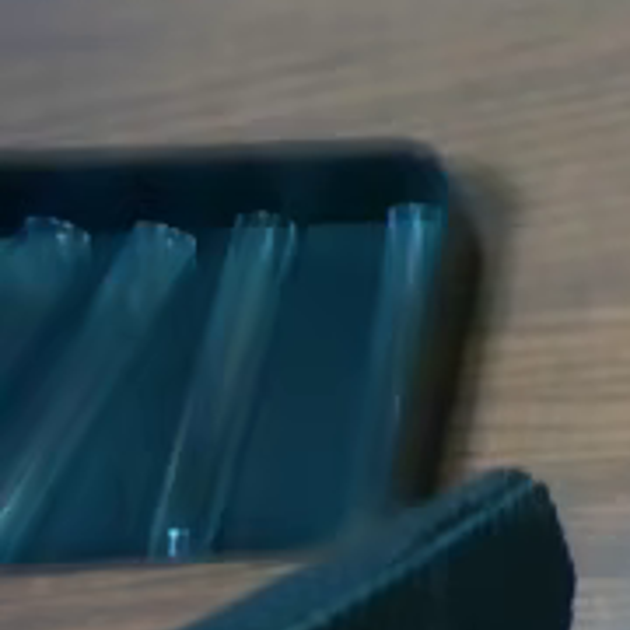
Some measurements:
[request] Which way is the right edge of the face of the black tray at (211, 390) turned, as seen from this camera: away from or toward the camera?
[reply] toward
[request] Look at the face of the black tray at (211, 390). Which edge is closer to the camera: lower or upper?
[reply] lower
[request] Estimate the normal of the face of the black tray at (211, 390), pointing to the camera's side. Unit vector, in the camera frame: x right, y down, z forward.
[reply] (-0.47, -0.35, -0.81)
